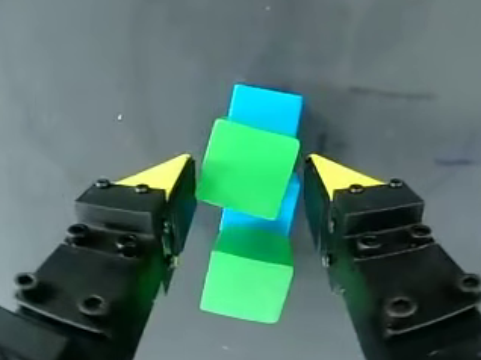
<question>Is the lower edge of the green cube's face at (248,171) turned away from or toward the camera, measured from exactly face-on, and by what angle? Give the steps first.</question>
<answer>Normal (right, down, forward): (-0.09, 0.23, -0.97)
Result: 12 degrees away from the camera</answer>
